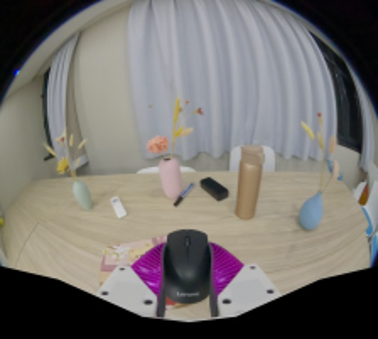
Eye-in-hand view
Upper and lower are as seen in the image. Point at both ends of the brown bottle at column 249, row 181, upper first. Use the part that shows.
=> column 252, row 144 and column 244, row 218
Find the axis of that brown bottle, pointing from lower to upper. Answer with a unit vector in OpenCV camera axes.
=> [-0.10, -0.90, -0.42]
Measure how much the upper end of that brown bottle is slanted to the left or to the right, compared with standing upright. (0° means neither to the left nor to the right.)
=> to the left by 1 deg
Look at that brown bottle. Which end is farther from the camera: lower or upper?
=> the lower end
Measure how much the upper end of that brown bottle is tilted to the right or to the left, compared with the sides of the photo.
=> to the right by 7 deg
